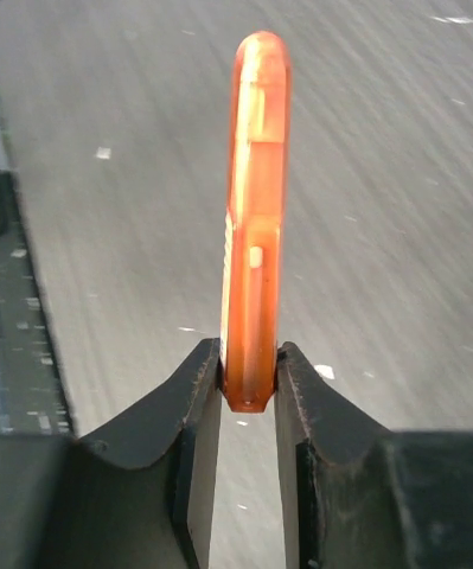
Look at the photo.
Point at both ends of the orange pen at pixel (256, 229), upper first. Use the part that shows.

(264, 32) and (250, 412)

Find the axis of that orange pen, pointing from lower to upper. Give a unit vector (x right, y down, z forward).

x=0.03, y=-0.98, z=-0.21

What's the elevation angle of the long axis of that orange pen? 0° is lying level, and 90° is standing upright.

25 deg

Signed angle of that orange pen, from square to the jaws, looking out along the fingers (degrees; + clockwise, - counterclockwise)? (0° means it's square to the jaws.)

3

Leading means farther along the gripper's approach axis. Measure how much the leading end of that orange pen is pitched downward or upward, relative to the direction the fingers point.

53 deg upward

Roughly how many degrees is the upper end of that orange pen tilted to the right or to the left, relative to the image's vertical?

2 deg to the right

